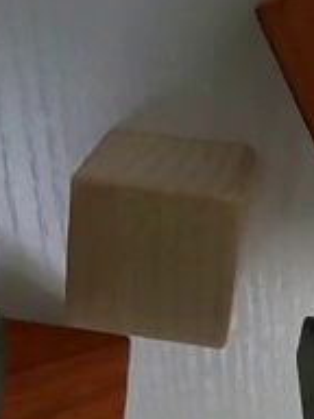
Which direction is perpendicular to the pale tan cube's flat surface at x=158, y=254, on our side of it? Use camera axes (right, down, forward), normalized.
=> [-0.17, 0.34, -0.93]
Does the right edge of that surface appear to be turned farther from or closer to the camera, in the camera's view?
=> Closer to the camera.
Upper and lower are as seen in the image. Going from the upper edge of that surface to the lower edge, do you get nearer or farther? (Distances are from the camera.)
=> Farther.
